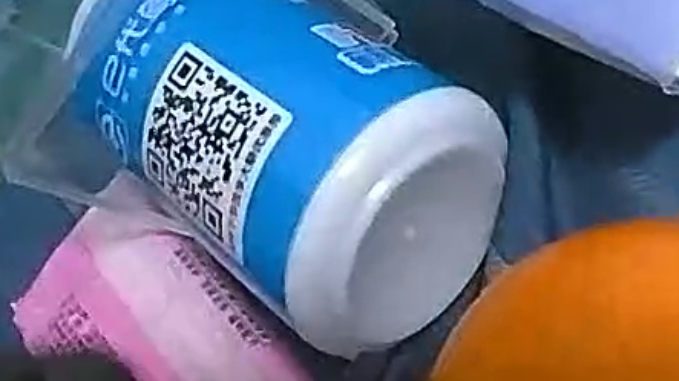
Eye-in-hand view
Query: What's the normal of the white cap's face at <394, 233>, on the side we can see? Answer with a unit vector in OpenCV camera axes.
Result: (0.55, 0.42, -0.72)
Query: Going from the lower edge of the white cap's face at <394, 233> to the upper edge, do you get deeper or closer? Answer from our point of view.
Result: closer
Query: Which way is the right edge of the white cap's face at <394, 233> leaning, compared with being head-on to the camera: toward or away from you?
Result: away from me
